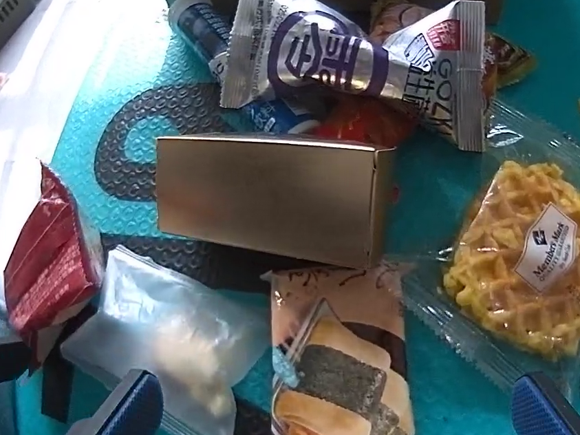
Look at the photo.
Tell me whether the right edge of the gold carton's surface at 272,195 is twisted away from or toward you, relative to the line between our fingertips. toward
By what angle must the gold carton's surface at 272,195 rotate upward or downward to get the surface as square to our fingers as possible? turn it up by 2 deg
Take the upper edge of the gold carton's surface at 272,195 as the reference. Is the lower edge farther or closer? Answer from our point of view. farther
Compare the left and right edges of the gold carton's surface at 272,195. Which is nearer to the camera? right
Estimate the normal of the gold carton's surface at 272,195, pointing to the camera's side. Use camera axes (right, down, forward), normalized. (-0.40, 0.20, -0.89)
